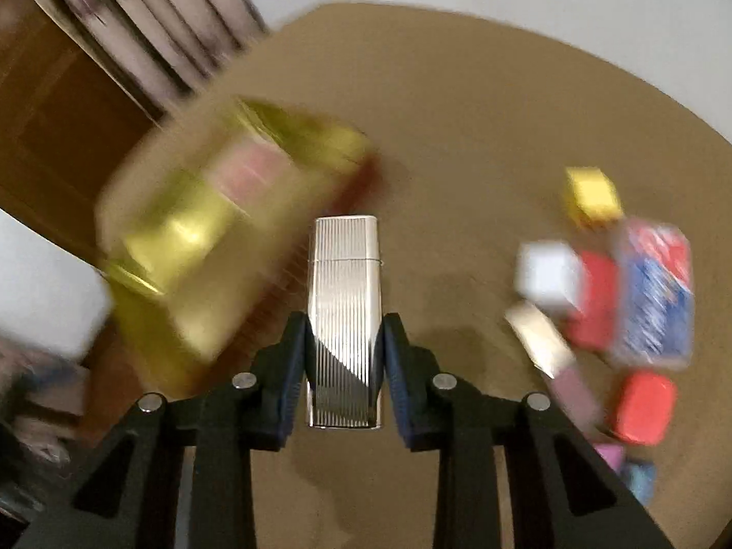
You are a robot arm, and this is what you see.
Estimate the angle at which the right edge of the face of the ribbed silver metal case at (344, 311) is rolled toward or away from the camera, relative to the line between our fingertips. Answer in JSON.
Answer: {"direction": "toward", "degrees": 7}
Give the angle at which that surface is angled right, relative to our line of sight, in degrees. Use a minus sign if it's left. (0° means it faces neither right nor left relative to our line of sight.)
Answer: -7
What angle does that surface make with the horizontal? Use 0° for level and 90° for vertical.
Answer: 14 degrees.
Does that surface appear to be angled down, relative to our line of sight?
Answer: No.
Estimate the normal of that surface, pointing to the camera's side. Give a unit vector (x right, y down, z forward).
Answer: (-0.06, -0.36, -0.93)
